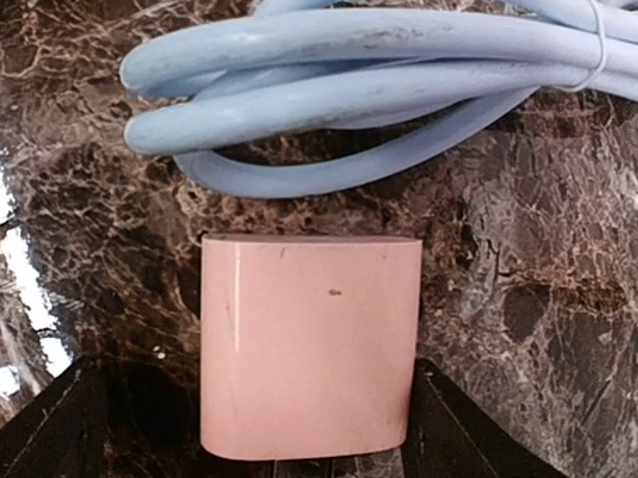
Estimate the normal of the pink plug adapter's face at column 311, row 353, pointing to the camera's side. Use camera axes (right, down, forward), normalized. (0.22, 0.08, -0.97)
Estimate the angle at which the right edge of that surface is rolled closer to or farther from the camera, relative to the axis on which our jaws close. farther by 6 degrees
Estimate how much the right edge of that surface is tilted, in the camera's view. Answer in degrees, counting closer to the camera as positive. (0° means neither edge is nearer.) -13
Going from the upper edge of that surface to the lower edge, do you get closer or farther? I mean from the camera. farther
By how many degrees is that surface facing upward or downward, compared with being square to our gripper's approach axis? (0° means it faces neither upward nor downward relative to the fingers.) up by 32 degrees
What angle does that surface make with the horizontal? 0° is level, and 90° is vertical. 1 degree
